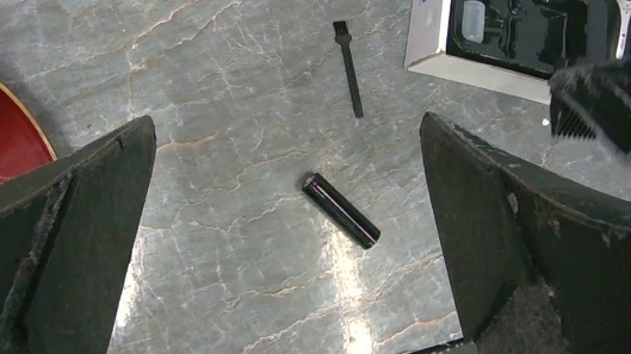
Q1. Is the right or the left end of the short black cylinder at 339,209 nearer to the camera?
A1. The left end

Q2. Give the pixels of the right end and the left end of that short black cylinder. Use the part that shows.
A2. 375,243 and 305,177

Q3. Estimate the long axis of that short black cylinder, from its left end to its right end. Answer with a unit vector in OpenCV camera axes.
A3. (0.72, 0.67, 0.19)

